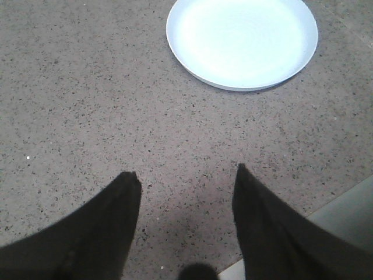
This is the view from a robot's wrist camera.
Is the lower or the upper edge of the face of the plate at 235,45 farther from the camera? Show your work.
Normal (right, down, forward): x=-0.02, y=-0.42, z=-0.91
Result: upper
